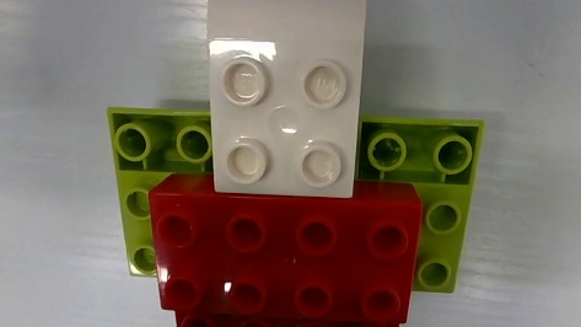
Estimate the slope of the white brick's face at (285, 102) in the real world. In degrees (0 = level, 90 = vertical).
2 degrees
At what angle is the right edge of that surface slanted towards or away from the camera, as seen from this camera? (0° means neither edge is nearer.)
towards the camera by 6 degrees
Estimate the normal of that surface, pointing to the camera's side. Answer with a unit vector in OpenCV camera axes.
x=-0.10, y=0.19, z=-0.98
